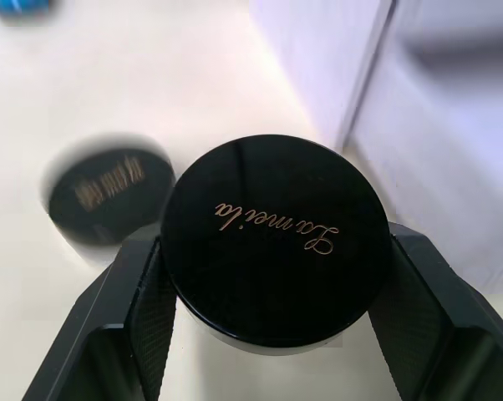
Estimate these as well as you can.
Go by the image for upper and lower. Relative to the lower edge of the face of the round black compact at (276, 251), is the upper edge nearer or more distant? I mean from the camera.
more distant
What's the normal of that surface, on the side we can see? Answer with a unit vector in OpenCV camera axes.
(0.04, -0.44, -0.90)
